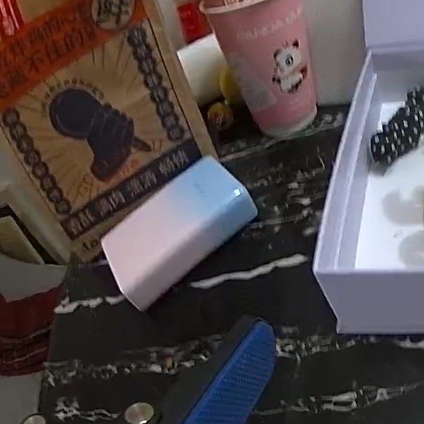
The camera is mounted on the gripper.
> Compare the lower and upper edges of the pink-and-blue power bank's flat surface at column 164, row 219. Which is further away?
the upper edge
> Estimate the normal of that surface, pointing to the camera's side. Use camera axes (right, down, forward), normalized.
(-0.41, -0.64, -0.64)
